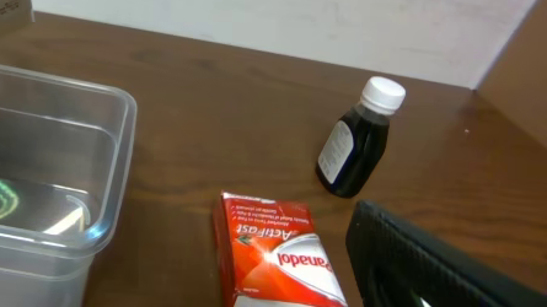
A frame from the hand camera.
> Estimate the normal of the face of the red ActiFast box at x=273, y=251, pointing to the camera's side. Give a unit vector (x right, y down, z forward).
(0.31, -0.74, -0.59)
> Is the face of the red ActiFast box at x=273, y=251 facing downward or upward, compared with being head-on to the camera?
upward
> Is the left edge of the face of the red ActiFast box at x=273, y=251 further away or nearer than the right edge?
nearer
